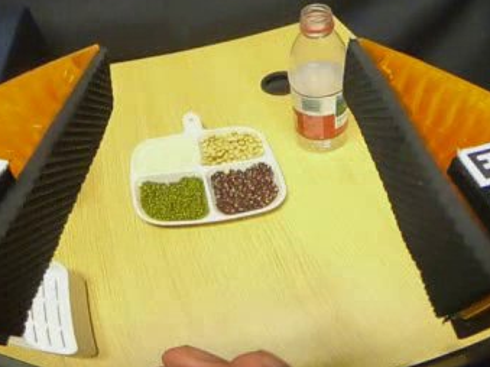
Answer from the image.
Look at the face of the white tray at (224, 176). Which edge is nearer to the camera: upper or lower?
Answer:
lower
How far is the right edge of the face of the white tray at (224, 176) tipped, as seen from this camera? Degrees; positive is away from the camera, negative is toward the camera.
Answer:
-11
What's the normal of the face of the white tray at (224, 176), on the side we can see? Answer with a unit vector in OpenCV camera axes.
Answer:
[-0.14, -0.48, -0.87]
